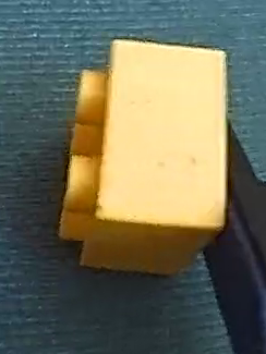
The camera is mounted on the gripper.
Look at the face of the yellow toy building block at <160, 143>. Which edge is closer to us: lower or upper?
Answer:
the lower edge
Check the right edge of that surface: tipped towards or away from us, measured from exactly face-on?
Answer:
away from us
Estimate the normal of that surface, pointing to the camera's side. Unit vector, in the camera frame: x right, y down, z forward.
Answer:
[0.13, -0.34, -0.93]
